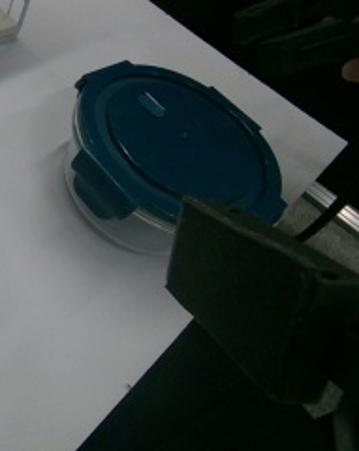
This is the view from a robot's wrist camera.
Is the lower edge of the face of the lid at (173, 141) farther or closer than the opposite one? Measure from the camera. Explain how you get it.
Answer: Normal (right, down, forward): (0.55, -0.51, -0.66)
Result: Closer.
